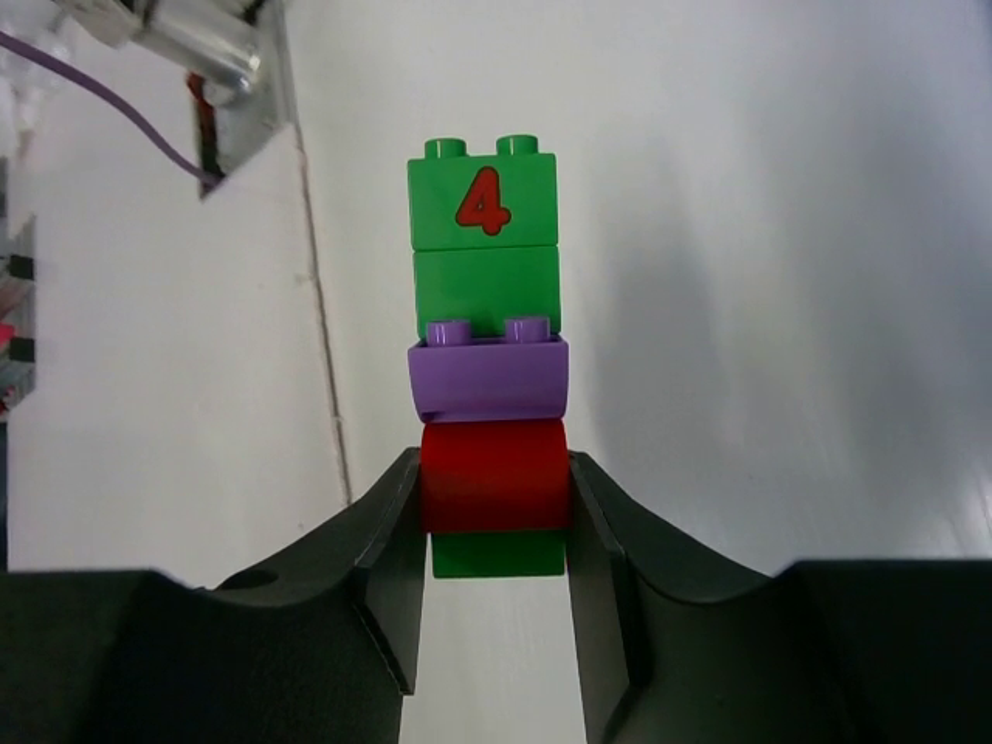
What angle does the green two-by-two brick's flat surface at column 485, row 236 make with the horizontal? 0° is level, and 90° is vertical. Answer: 37°
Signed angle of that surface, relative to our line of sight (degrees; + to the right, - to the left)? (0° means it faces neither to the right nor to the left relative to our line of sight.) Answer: -4
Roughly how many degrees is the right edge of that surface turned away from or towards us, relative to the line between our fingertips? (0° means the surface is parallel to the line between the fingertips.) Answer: Towards by 2°
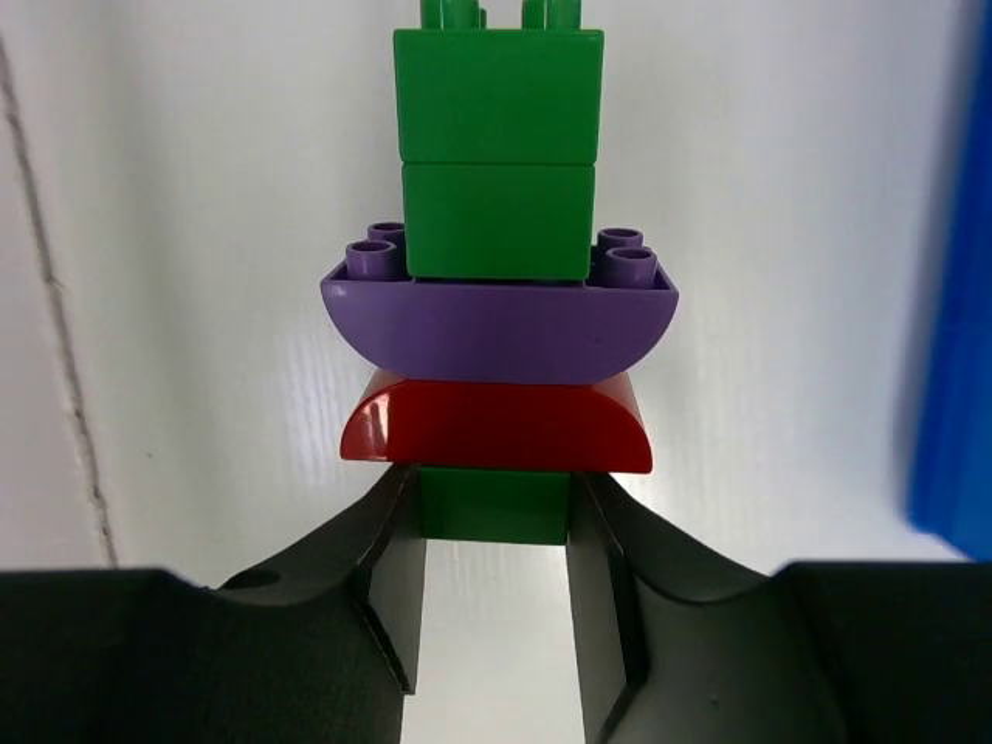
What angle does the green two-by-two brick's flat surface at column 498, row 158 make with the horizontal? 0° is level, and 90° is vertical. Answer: 14°
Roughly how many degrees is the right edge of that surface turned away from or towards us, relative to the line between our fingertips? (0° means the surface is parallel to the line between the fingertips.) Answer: Towards by 4°
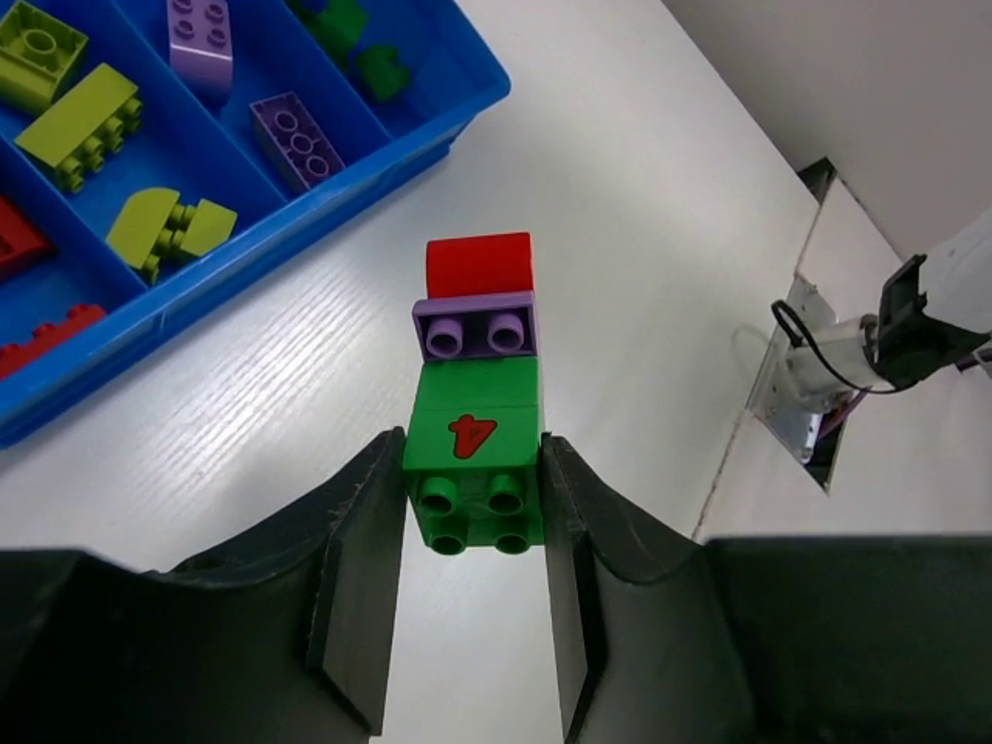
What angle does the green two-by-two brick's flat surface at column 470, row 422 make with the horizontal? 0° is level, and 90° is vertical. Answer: 48°
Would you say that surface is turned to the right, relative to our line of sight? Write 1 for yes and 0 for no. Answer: 0
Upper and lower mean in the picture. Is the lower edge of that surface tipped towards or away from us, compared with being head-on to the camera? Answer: Towards
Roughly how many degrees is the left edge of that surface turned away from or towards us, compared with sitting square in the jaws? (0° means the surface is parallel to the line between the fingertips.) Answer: Away by 5°
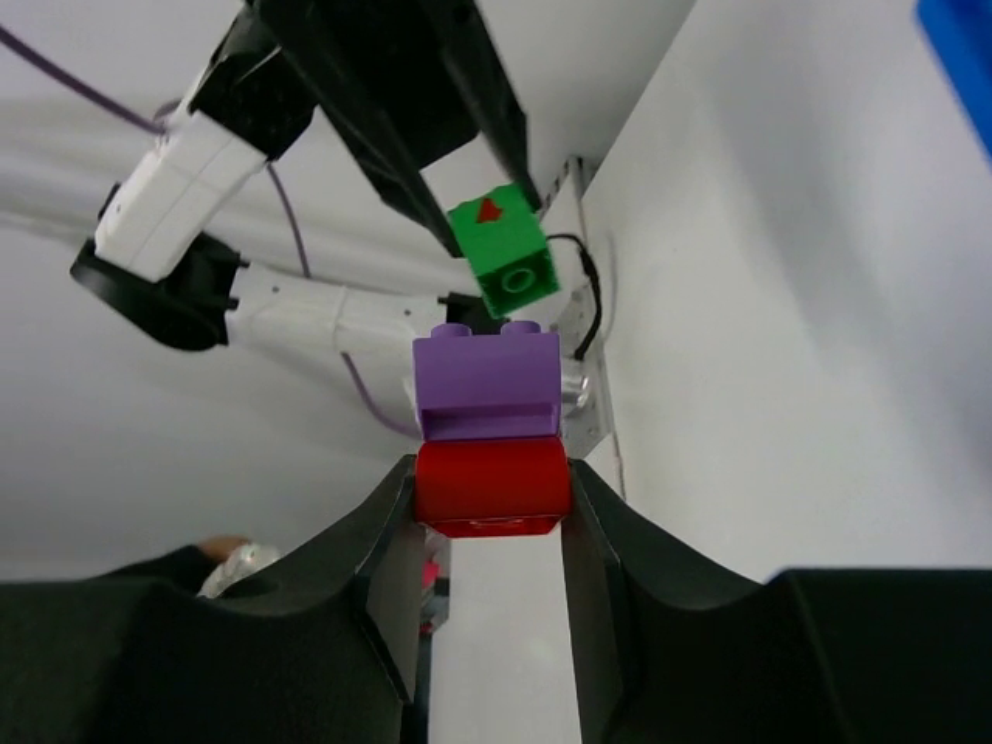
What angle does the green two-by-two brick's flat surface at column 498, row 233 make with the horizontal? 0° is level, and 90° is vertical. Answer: 55°
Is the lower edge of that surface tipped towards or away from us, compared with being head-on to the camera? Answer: Towards
